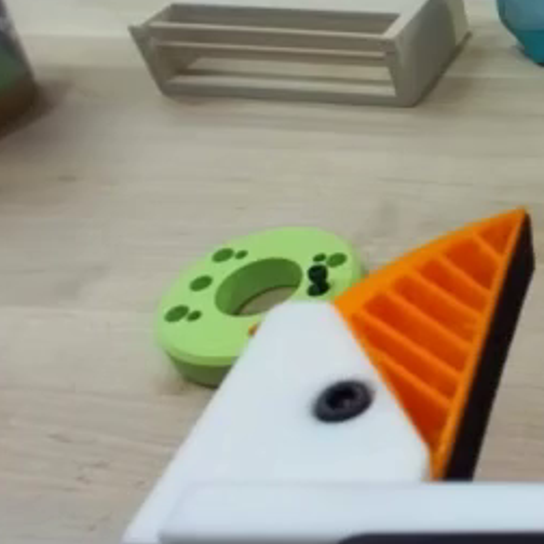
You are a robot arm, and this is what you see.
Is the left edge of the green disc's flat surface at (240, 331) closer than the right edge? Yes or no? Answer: No.
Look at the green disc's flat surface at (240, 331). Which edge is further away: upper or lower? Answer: The upper edge.
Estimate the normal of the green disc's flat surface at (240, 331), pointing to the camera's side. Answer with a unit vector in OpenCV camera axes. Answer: x=-0.32, y=-0.72, z=-0.62
